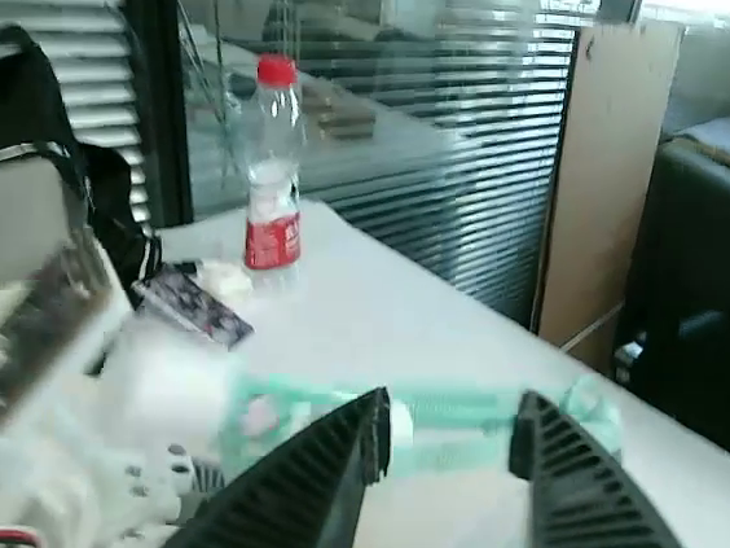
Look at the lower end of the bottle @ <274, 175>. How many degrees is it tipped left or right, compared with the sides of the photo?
2° left
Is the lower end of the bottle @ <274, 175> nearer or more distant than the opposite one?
more distant
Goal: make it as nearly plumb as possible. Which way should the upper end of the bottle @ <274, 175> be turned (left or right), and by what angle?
turn it 2° left
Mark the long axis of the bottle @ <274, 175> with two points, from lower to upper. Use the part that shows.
<270, 285> and <277, 55>
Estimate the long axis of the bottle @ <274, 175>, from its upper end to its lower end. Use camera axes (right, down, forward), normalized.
[-0.10, 0.94, 0.33]
